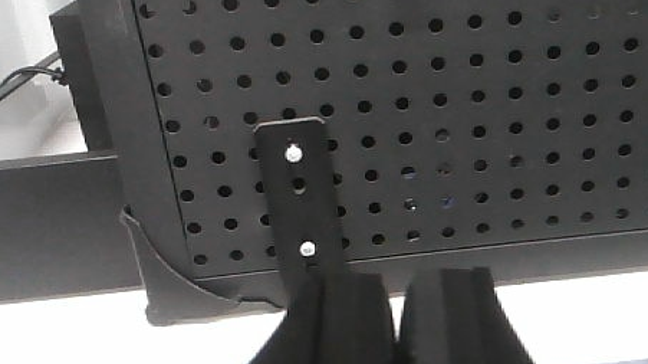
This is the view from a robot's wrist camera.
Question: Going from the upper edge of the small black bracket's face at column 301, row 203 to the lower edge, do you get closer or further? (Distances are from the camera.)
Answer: further

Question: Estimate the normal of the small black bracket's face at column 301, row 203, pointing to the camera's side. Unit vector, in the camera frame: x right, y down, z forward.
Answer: [0.04, 0.40, -0.92]

